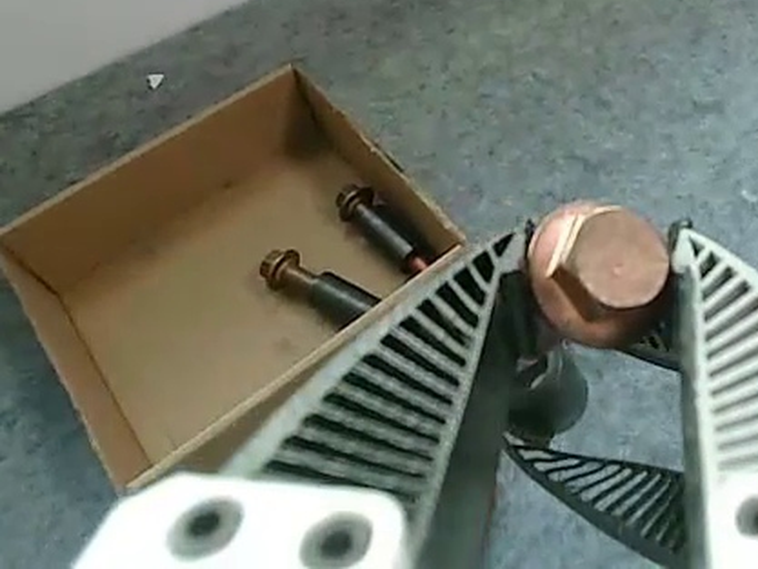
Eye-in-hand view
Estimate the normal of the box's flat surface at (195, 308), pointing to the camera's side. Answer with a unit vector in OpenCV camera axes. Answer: x=-0.20, y=-0.49, z=-0.85
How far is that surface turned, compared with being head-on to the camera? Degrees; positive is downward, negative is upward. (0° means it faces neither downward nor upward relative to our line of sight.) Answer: -31
